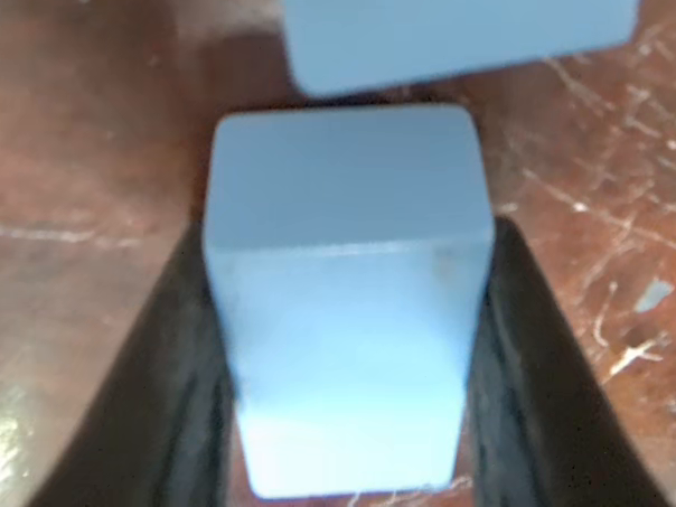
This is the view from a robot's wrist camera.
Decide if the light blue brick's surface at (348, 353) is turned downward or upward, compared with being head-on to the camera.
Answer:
Downward
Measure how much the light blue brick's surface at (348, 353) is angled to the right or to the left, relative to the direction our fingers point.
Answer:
To the right by 3 degrees
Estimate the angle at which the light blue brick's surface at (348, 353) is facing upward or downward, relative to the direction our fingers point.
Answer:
Downward by 7 degrees
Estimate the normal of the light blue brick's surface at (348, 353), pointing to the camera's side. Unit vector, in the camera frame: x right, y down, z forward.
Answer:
x=0.04, y=0.88, z=-0.48
